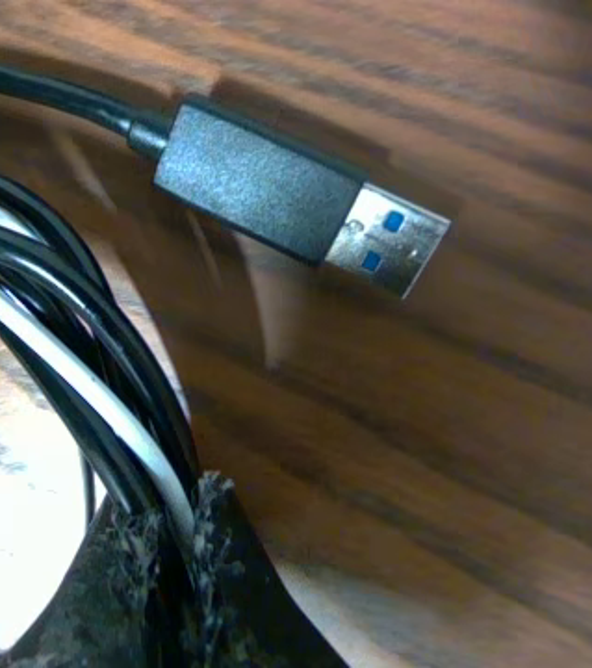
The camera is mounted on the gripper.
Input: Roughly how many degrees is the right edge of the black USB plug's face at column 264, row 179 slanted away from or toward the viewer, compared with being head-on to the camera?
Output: Toward by 5 degrees
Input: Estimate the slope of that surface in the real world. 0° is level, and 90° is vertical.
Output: 5 degrees
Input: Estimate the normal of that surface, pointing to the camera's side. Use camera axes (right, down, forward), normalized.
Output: [-0.05, 0.19, -0.98]
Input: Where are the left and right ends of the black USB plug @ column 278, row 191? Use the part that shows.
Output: column 137, row 120 and column 425, row 265
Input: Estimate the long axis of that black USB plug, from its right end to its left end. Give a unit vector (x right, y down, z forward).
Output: [-0.87, -0.48, -0.07]
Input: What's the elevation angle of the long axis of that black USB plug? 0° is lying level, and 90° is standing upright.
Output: 4 degrees
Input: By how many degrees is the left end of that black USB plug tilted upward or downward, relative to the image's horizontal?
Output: Up by 27 degrees
